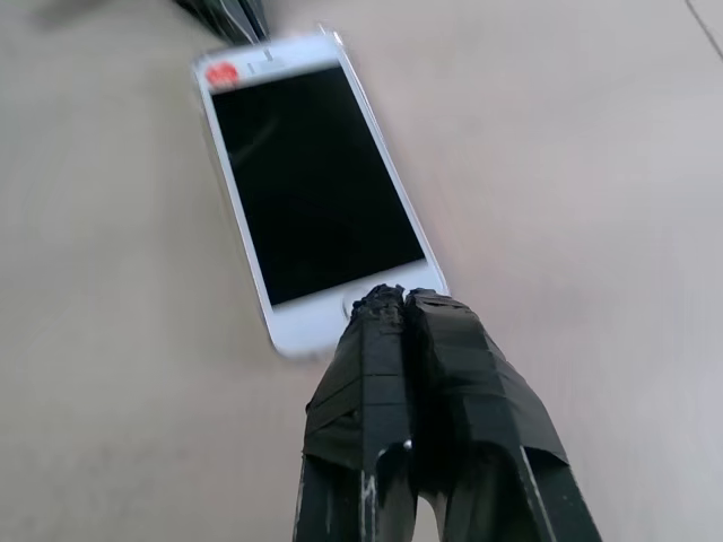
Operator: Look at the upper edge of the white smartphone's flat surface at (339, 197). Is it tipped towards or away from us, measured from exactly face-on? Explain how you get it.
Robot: Normal (right, down, forward): [0.06, -0.32, -0.94]
Result: away
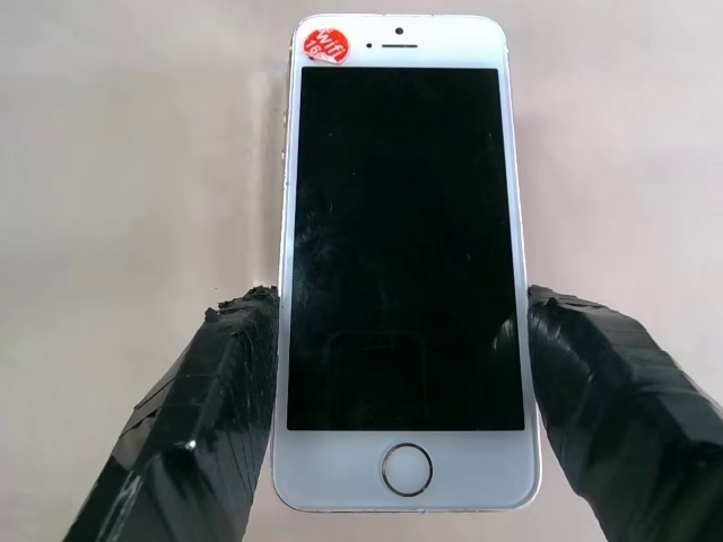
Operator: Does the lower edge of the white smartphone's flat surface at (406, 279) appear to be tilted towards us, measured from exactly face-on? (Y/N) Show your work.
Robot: Normal (right, down, forward): [-0.01, -0.25, -0.97]
Result: Y
